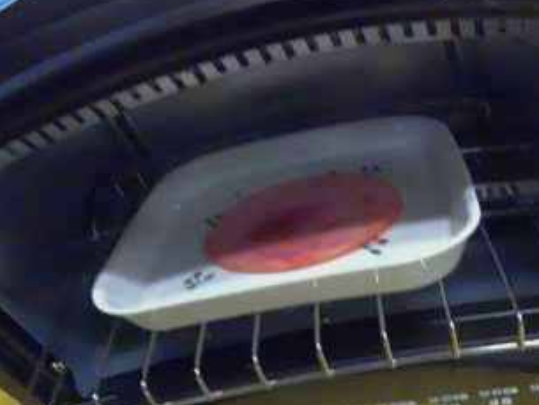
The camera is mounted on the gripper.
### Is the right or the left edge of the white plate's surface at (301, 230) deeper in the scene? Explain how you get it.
Normal (right, down, forward): [-0.32, -0.82, -0.48]
Result: the left edge

